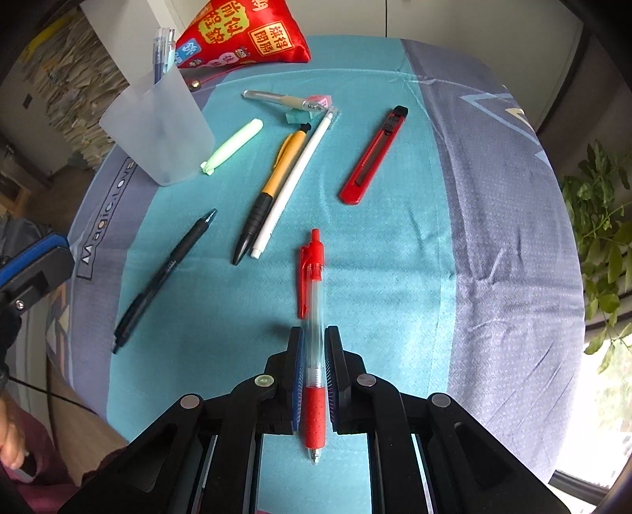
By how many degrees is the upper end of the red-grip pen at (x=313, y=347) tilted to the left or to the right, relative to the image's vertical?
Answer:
To the left by 2 degrees.
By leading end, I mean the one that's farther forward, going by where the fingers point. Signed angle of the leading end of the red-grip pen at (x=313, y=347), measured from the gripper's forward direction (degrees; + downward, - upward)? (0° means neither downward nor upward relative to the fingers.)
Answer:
-56
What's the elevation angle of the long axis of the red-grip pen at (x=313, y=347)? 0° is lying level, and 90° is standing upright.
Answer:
1 degree.
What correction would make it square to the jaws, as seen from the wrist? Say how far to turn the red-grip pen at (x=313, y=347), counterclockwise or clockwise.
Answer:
Turn it clockwise by 2 degrees.
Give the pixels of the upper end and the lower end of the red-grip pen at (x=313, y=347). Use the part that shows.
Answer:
(x=310, y=228) and (x=317, y=463)
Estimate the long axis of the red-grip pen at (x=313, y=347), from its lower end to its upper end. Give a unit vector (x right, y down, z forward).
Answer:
[-0.03, -0.93, 0.37]
